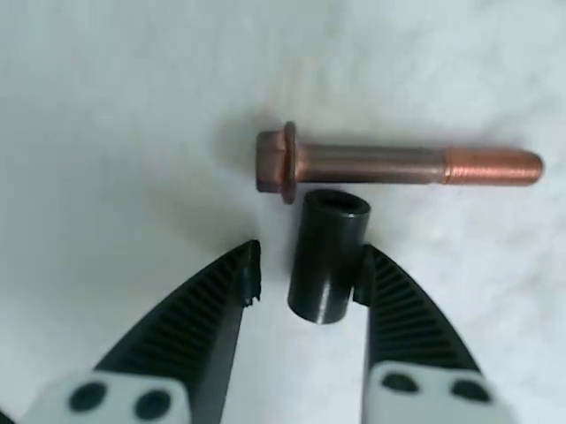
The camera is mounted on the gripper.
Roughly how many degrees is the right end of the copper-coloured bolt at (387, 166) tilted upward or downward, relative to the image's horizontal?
1° down.
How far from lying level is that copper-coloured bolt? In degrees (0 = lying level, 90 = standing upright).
4°.
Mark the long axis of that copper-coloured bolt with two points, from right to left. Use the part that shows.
(543, 169) and (255, 163)
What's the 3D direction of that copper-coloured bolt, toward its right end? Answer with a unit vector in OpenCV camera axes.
x=1.00, y=0.02, z=0.00
